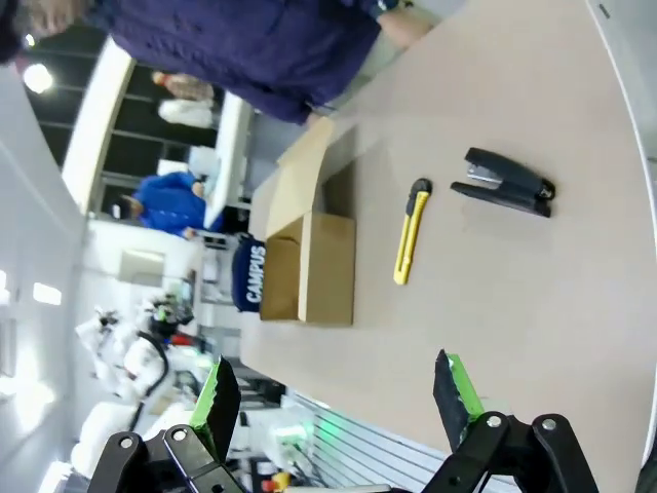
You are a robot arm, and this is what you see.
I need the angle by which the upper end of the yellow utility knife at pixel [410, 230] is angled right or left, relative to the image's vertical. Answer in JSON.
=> {"direction": "right", "degrees": 12}
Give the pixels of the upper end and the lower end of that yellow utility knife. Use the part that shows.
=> [421, 177] and [398, 284]
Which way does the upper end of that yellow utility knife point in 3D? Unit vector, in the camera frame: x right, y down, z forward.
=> (0.19, -0.97, -0.16)
